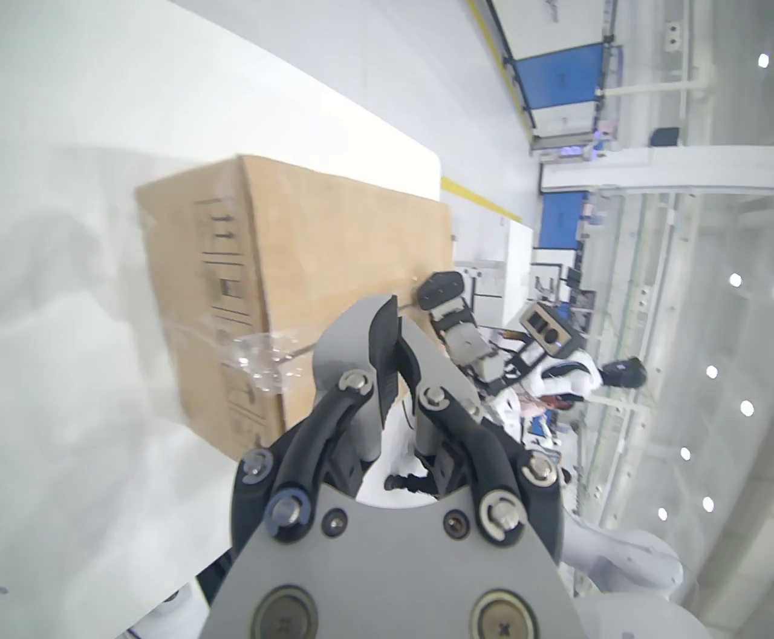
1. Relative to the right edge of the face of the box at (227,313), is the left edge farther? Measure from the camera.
Yes
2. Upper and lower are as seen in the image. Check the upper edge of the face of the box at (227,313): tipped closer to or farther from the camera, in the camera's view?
Closer
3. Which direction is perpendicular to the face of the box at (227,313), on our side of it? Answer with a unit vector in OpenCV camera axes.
(-0.53, 0.24, -0.81)
